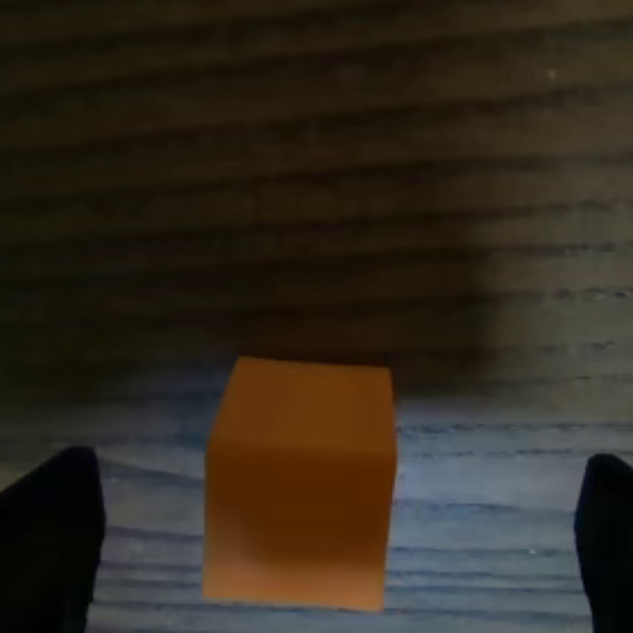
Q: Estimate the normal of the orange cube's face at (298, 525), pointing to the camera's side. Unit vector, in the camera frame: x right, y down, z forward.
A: [-0.02, 0.22, -0.98]
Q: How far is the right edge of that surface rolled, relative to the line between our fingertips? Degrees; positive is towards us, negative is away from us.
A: -4
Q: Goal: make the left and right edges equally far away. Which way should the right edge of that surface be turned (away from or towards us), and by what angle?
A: turn it away from us by 3°
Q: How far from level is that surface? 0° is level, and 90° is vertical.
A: 9°
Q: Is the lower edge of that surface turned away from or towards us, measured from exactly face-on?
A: away
